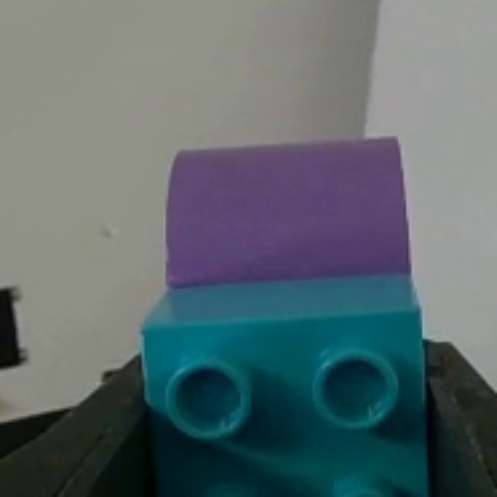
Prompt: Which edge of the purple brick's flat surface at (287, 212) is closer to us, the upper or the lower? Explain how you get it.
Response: Normal (right, down, forward): x=-0.04, y=-0.51, z=-0.86
Result: the lower edge

